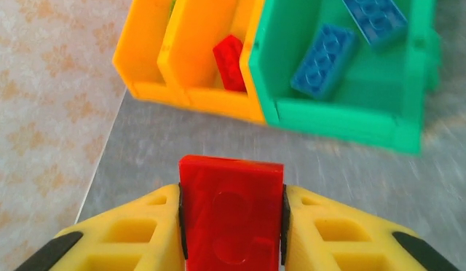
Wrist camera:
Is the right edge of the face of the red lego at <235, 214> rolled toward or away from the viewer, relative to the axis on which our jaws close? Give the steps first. Normal (right, down, forward): x=-0.15, y=0.27, z=-0.95
Line between the fingertips: x=1.00, y=0.00, z=-0.01
Result: Toward.
